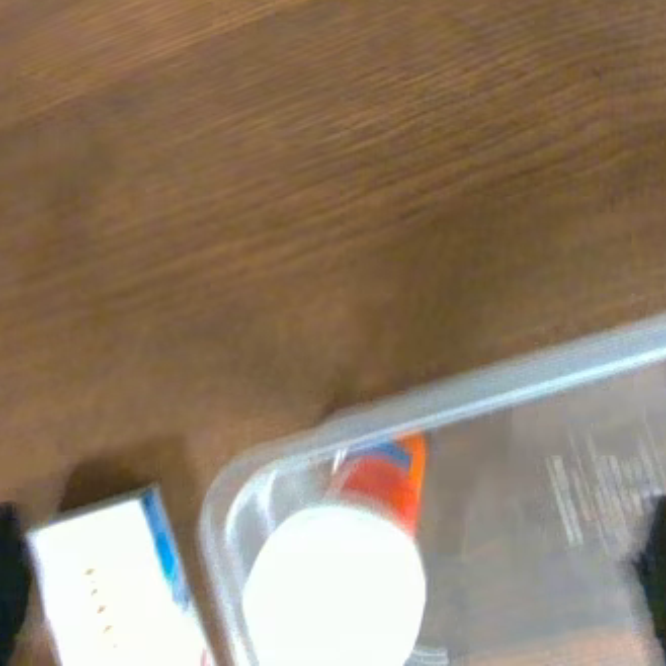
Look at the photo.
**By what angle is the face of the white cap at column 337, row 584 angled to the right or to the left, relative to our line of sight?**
to the left by 9 degrees

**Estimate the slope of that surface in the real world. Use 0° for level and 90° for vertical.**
1 degree

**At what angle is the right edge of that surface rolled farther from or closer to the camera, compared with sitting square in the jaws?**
closer to the camera by 8 degrees

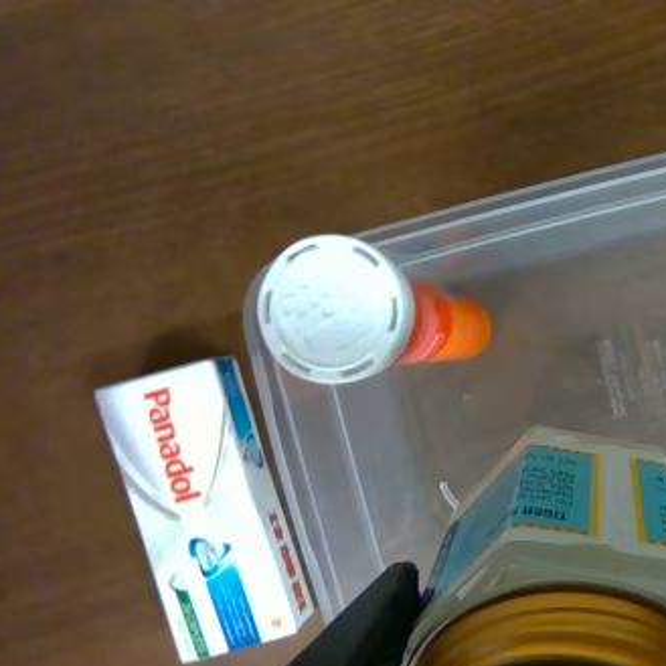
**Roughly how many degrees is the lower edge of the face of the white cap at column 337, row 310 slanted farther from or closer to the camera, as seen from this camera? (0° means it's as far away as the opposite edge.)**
closer to the camera by 3 degrees

